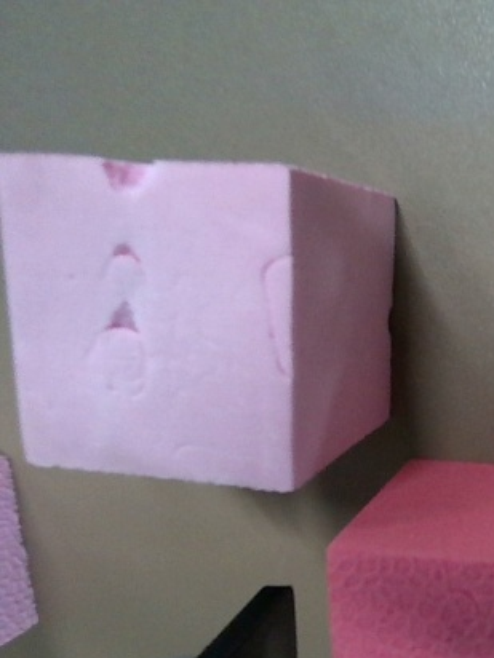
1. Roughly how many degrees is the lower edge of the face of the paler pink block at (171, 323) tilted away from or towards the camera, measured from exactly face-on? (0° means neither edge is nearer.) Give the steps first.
Normal (right, down, forward): x=-0.50, y=0.09, z=-0.86
Result: away by 6 degrees
